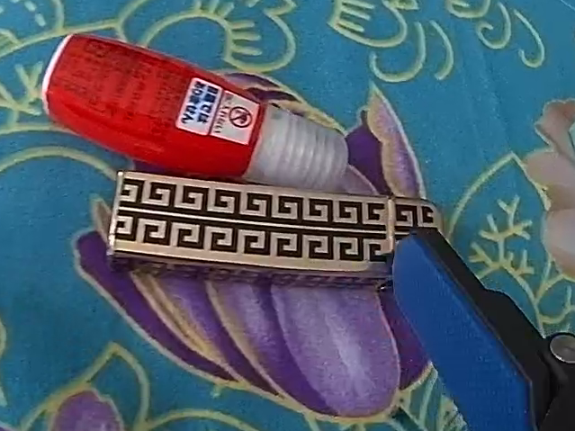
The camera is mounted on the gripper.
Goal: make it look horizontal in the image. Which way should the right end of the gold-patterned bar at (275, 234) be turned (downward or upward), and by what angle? Turn it up by 5 degrees
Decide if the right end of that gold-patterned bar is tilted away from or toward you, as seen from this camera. Away
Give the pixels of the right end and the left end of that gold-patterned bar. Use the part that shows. (439, 243) and (111, 216)
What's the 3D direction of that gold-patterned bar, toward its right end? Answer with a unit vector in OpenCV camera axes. x=0.97, y=0.09, z=0.21
